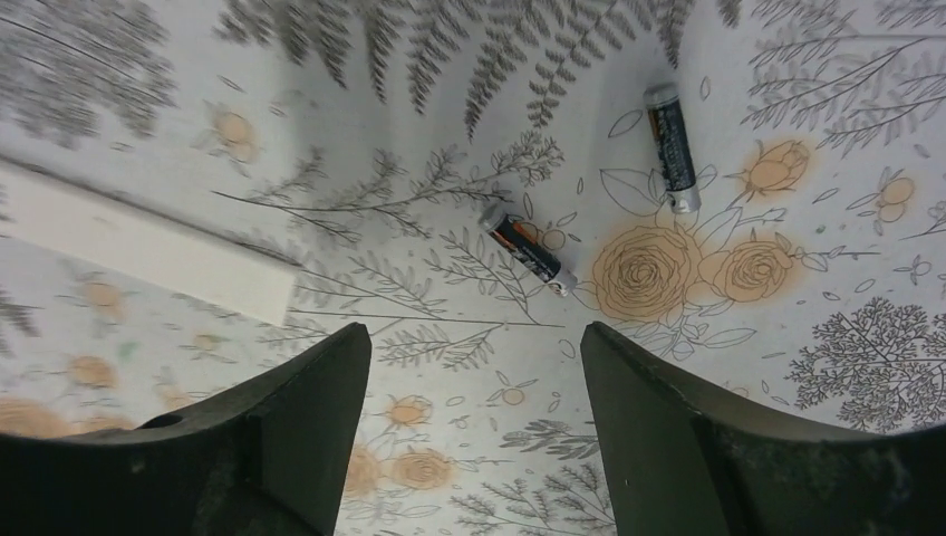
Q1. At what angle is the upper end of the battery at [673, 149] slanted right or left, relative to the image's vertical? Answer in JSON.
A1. {"direction": "left", "degrees": 13}

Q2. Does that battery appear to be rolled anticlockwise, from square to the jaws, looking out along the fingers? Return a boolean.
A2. True

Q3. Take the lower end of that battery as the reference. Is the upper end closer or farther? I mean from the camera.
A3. Closer.

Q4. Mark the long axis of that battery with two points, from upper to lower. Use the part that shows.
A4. [658, 84] and [687, 213]

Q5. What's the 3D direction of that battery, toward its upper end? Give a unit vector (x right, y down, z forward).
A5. (-0.39, -0.82, -0.42)

